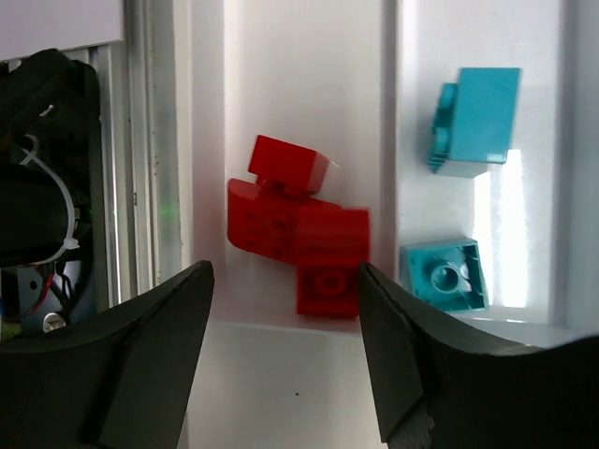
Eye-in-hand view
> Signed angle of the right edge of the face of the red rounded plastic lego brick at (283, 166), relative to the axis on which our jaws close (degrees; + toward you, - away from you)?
15
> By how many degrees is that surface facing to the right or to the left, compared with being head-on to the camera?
18 degrees to the left.
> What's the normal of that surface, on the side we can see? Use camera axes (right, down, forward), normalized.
[-0.27, 0.04, -0.96]
